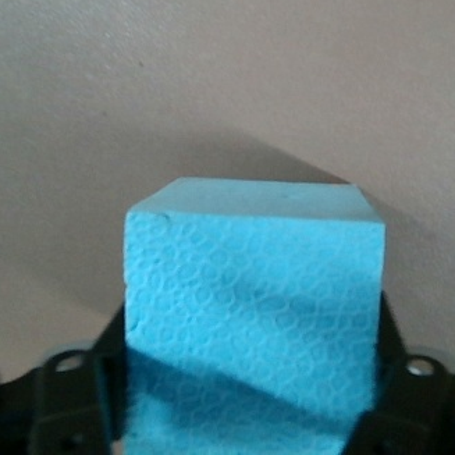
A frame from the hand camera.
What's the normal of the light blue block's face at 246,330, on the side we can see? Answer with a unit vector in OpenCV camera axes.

[-0.11, 0.24, -0.96]

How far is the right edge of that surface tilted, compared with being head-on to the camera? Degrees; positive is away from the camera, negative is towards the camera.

-5

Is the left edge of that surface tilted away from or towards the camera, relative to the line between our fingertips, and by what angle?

0°

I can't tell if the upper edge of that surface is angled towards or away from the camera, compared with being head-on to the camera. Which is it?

towards the camera

